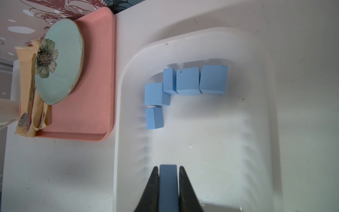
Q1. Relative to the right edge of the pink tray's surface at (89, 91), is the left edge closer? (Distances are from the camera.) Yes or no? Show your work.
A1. Normal (right, down, forward): (-0.36, -0.06, -0.93)
Result: no

